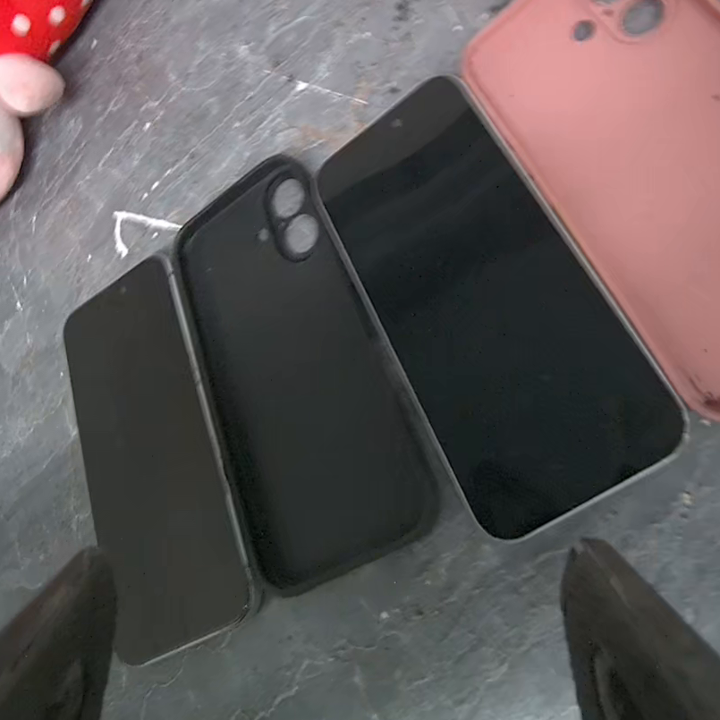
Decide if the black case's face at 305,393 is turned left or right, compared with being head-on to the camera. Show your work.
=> Normal (right, down, forward): x=-0.42, y=-0.13, z=-0.90
Result: left
